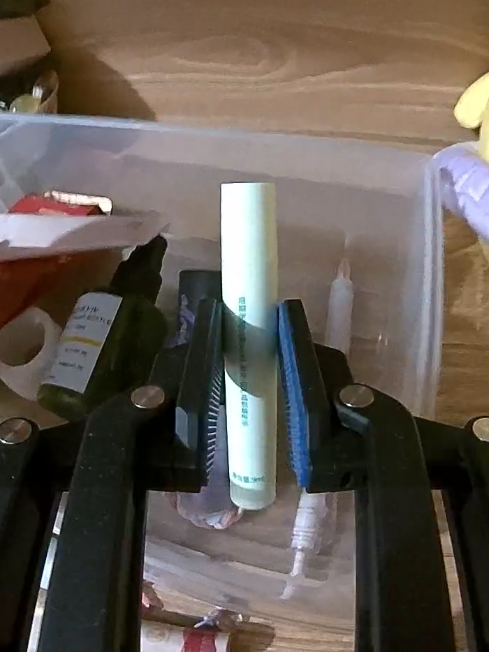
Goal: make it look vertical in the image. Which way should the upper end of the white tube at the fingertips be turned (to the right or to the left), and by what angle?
0°
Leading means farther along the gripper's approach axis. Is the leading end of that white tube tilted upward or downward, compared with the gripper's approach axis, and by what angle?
68° up
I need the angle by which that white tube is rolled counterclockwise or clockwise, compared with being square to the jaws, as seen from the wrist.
1° CCW
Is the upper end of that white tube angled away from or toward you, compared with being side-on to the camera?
toward
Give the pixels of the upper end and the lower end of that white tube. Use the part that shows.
<251, 183> and <253, 509>
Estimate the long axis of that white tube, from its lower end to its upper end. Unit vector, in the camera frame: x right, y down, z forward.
[-0.01, -0.99, -0.14]
